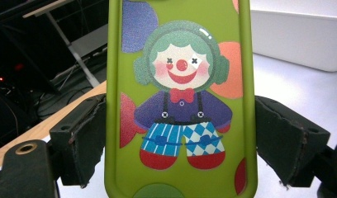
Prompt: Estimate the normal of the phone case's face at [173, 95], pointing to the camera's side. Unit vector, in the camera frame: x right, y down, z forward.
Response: [0.01, -0.08, -1.00]

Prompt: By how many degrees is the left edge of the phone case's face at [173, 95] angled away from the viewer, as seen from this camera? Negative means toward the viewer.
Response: -2

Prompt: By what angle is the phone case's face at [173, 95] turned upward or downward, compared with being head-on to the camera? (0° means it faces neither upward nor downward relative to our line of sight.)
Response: 6° up

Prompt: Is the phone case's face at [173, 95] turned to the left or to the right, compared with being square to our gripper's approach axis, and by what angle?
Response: 1° left

